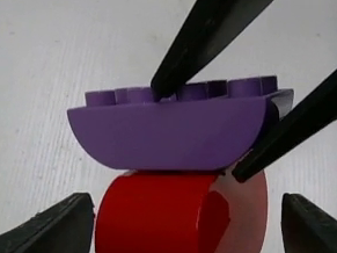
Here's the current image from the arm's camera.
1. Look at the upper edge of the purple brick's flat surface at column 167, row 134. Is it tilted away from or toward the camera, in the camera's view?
toward
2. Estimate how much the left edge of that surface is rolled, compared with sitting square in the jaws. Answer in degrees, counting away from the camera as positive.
27
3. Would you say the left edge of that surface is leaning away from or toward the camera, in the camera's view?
away
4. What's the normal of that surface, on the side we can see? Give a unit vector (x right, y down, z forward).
[-0.51, 0.15, -0.85]
